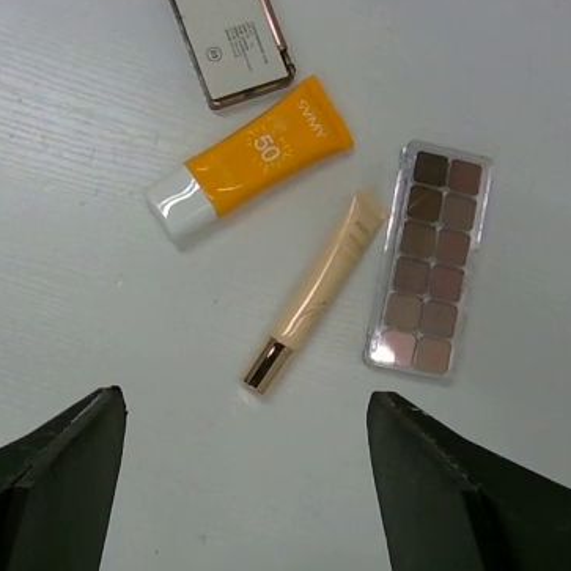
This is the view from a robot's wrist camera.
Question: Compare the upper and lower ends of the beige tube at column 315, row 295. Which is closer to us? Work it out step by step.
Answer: Ends: upper column 379, row 198; lower column 252, row 389
Axis, lower to upper (right, down, forward): [0.55, -0.82, 0.16]
Result: Lower

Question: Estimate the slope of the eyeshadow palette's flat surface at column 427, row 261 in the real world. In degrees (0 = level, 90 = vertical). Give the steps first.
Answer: Normal (right, down, forward): [0.14, -0.09, -0.99]
Up: [0.15, -0.10, -0.98]
Result: 1°

